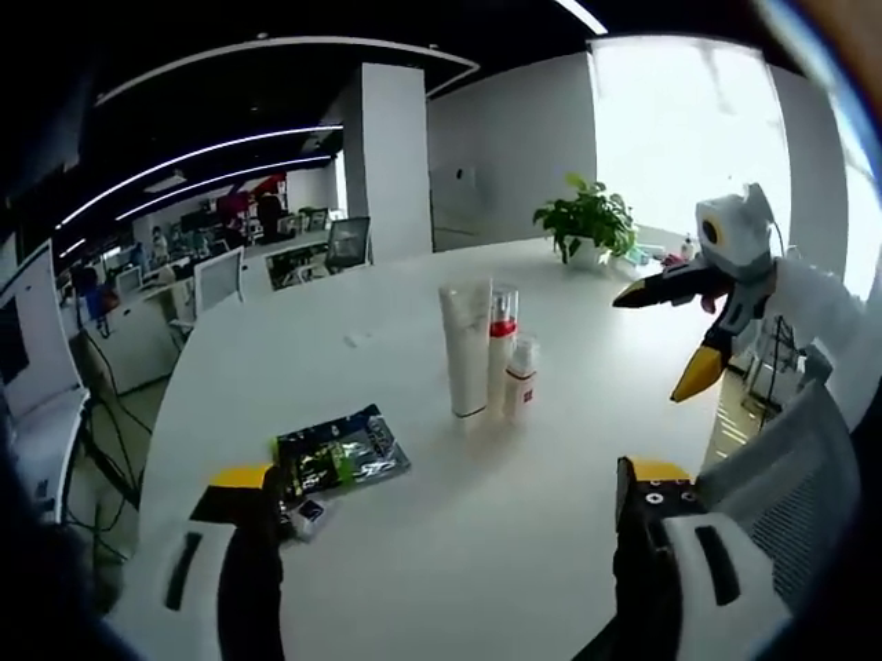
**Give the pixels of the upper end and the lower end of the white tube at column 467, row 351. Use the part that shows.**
column 465, row 280 and column 469, row 422

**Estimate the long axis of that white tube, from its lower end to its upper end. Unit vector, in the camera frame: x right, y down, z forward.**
(-0.07, -0.91, -0.41)

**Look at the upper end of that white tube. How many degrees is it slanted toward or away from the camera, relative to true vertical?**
away by 3°

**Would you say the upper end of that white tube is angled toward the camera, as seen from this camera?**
yep

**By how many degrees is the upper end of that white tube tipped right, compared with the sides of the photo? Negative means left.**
-2

